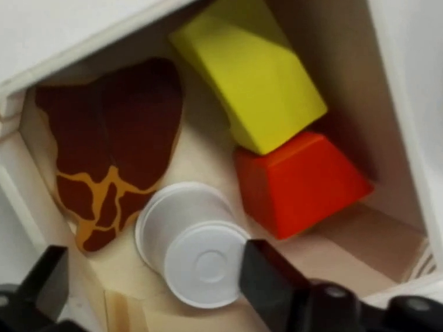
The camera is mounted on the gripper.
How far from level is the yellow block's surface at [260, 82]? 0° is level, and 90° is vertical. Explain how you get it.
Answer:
Normal (right, down, forward): (0.33, 0.25, -0.91)
Up: (0.30, 0.22, -0.93)
Result: 3°.
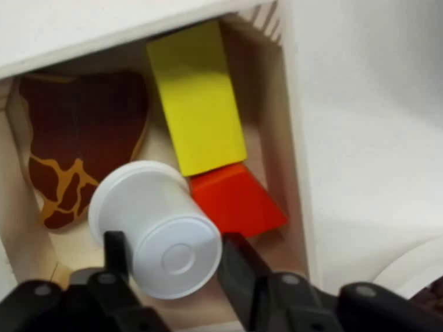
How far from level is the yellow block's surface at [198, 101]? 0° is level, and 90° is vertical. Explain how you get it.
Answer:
Normal (right, down, forward): (0.19, 0.24, -0.95)
Up: (0.15, 0.29, -0.95)
Result: 4°.
